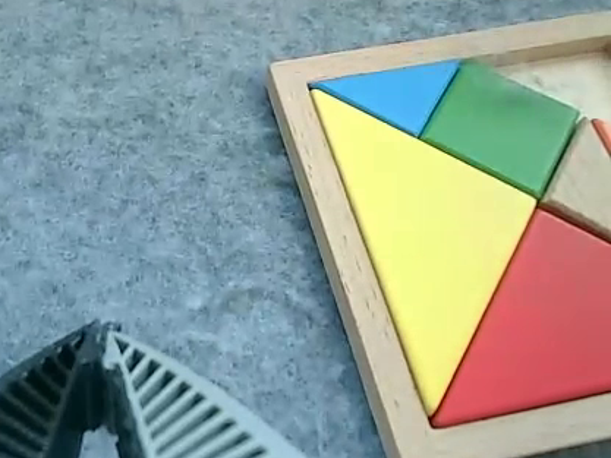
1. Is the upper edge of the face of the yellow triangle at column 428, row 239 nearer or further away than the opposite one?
further away
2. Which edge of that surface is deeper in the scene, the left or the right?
right
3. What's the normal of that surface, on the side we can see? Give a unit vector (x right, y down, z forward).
[0.20, -0.43, -0.88]
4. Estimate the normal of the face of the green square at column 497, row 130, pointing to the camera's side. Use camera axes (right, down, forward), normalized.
[0.21, -0.45, -0.87]
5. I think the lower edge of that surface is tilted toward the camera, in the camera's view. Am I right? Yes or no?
yes
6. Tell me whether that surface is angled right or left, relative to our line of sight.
right
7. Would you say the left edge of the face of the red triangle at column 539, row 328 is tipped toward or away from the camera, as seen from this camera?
toward
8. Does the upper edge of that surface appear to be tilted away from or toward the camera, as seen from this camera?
away
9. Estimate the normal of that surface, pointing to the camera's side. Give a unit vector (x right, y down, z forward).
[0.22, -0.42, -0.88]
